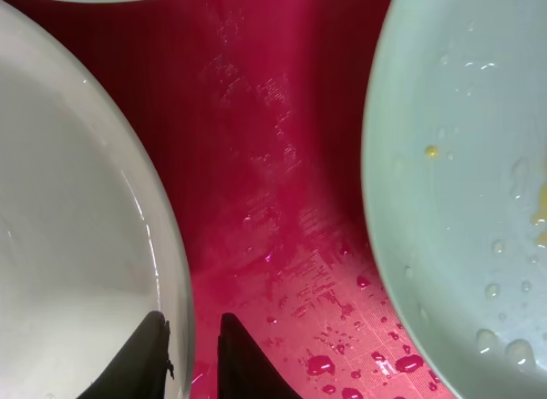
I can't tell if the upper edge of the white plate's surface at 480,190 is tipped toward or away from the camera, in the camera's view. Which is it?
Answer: Toward the camera
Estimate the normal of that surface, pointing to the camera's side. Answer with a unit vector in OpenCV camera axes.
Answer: (0.04, 0.18, -0.98)
